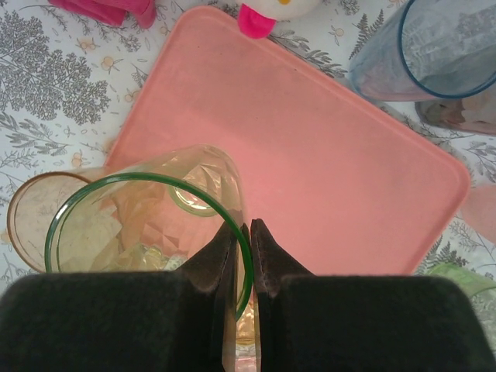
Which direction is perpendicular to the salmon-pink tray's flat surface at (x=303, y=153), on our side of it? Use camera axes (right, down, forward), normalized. [0.00, 0.17, -0.98]
